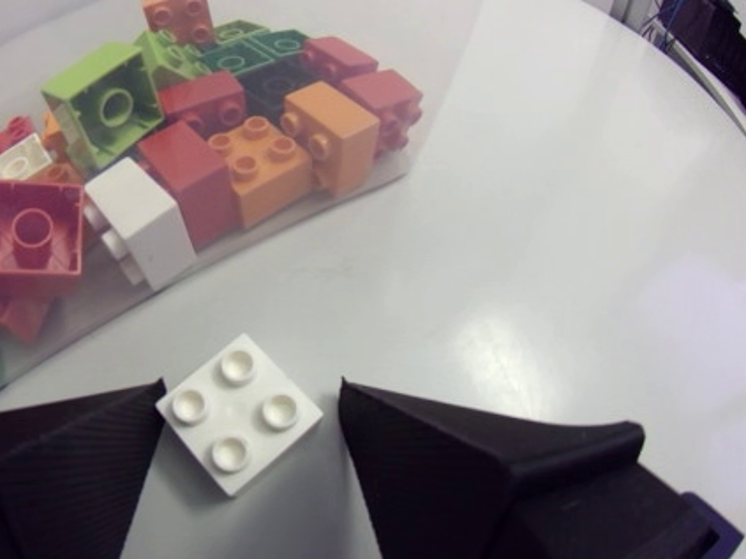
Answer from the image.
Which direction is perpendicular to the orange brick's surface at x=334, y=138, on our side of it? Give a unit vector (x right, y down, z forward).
[0.59, 0.75, -0.30]
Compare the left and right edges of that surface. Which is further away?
The right edge
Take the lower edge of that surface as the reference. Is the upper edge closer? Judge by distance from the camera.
Yes
